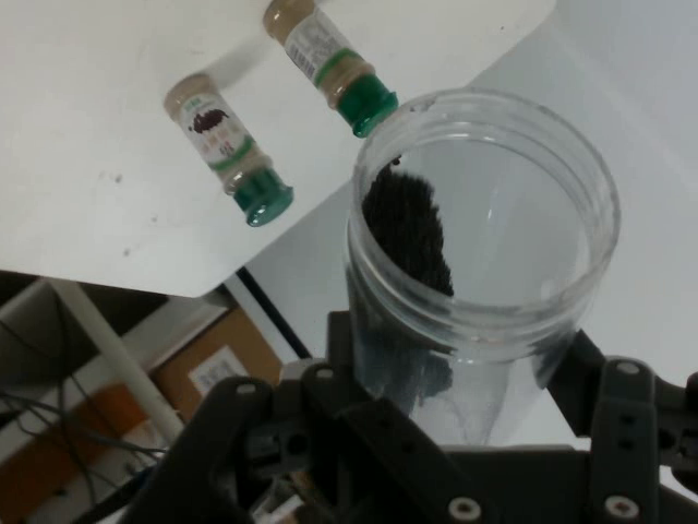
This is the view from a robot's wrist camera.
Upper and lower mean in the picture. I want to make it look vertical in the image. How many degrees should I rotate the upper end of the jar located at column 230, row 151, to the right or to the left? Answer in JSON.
{"turn": "right", "degrees": 37}
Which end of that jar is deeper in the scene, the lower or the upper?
the upper end
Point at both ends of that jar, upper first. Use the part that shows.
column 179, row 82 and column 278, row 215
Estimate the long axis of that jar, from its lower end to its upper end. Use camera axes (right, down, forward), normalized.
x=-0.59, y=-0.79, z=0.16
